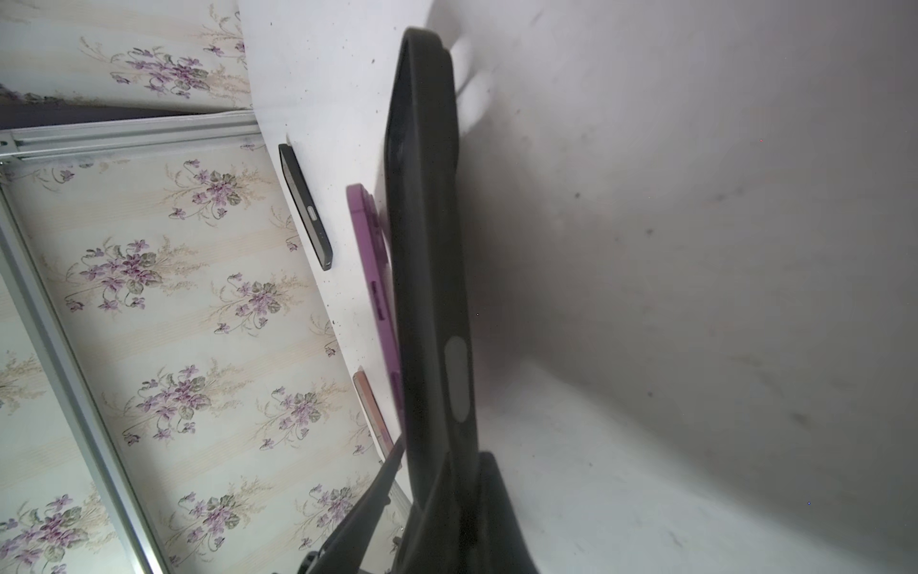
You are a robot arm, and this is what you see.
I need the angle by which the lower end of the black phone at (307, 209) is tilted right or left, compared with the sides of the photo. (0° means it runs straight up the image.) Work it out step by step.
Ends: lower (330, 268); upper (281, 143)
Result: right by 21 degrees
